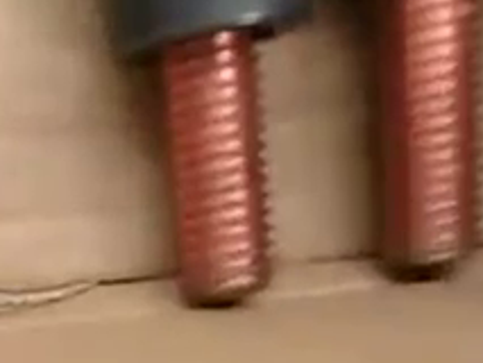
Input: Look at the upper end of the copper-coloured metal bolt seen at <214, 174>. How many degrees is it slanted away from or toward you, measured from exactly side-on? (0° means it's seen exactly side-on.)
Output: 2 degrees toward
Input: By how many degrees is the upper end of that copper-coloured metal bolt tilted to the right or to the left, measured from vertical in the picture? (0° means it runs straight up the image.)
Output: 5 degrees left
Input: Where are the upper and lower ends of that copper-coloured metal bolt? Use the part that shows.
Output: <202, 35> and <226, 304>
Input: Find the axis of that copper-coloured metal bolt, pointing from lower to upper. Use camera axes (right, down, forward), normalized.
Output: [-0.12, -0.99, -0.04]
